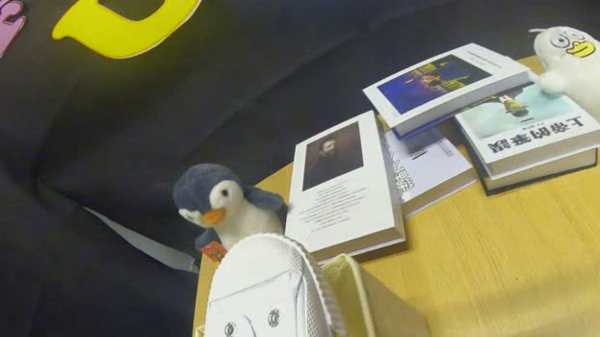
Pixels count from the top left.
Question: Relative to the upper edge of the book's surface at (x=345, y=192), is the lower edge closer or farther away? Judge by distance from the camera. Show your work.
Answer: Normal (right, down, forward): x=-0.62, y=-0.61, z=-0.49
Result: Closer.

